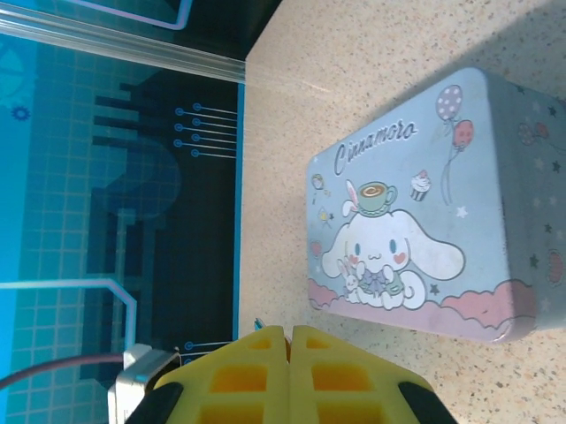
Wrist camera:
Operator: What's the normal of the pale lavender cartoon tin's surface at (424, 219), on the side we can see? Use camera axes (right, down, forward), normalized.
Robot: [-0.91, -0.05, -0.41]
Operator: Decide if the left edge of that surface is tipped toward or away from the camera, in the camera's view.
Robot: Away from the camera.
